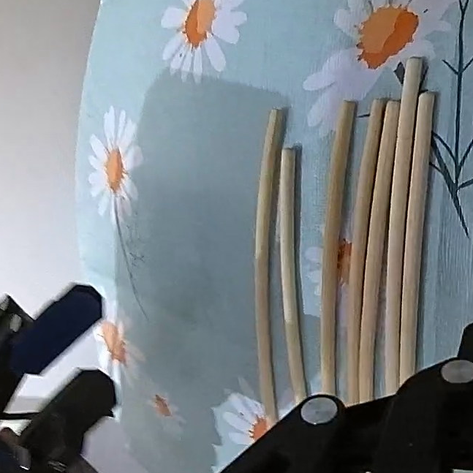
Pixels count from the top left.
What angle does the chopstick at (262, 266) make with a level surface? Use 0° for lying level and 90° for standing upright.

1°

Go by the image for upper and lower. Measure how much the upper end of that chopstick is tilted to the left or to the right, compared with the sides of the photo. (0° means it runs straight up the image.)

1° right

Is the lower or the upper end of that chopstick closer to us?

Upper

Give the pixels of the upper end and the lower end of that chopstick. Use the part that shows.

(276, 108) and (271, 424)

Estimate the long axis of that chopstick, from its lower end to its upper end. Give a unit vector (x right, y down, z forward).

[0.05, -0.96, -0.27]

